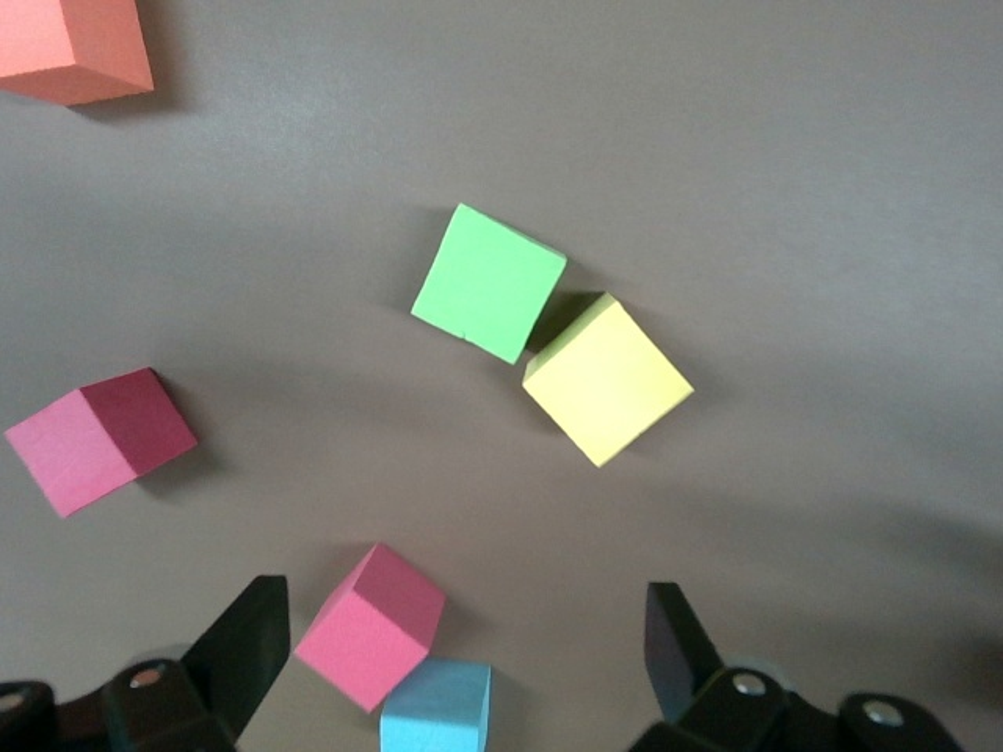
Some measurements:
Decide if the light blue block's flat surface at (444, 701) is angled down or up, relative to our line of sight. up
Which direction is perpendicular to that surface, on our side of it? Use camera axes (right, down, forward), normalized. [0.07, -0.98, -0.21]
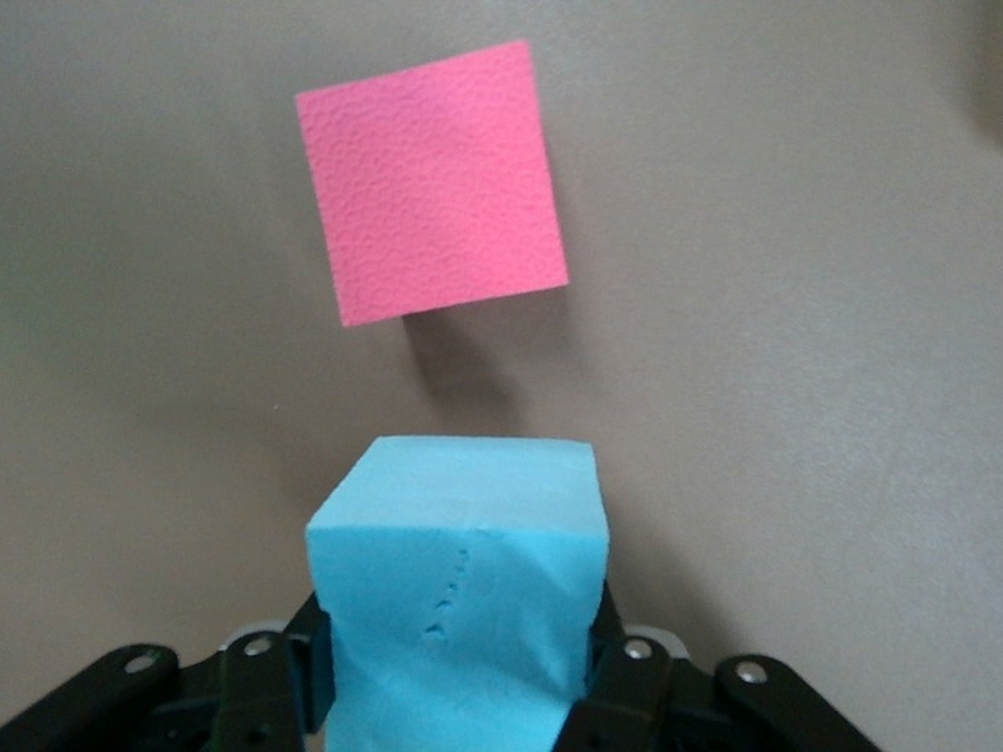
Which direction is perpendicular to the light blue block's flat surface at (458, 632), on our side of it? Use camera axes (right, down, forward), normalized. [0.00, 0.22, -0.98]
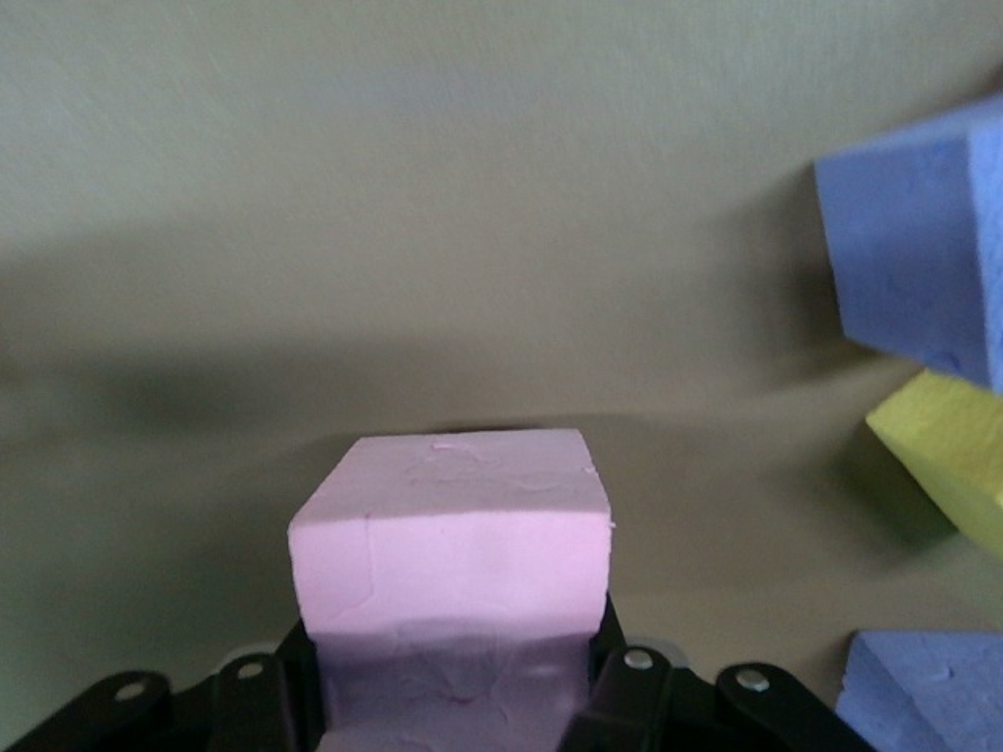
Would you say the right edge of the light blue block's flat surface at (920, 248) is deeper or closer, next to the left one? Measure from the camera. closer
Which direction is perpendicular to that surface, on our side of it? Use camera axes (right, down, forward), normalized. [-0.96, 0.27, 0.03]
